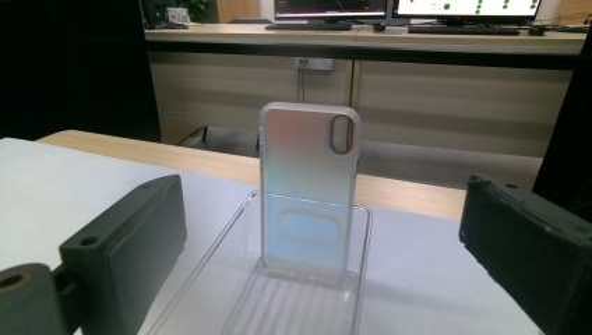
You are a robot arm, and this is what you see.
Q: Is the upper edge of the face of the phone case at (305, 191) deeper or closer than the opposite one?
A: Closer.
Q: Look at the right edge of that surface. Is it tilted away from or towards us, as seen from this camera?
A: Towards us.
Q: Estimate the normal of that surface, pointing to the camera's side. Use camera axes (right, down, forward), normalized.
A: x=-0.23, y=0.40, z=-0.89
